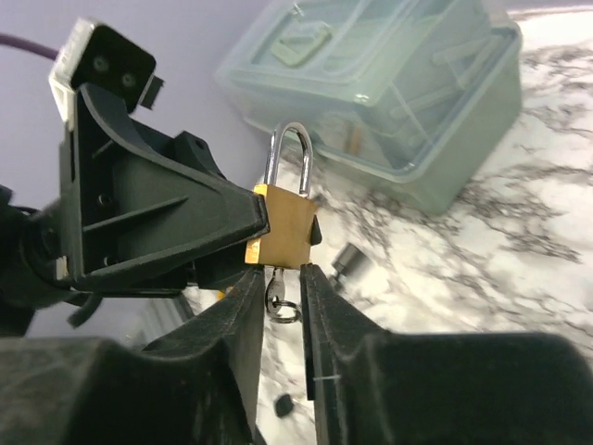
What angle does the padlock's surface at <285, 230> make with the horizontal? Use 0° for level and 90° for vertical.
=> 83°.
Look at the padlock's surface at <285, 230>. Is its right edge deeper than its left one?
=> Yes.
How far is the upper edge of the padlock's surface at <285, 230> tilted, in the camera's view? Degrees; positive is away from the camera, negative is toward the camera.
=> -1
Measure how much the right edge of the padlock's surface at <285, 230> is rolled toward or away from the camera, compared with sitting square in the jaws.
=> Away by 55°.
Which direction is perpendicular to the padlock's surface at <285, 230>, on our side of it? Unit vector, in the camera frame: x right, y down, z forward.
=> (0.81, 0.00, -0.59)
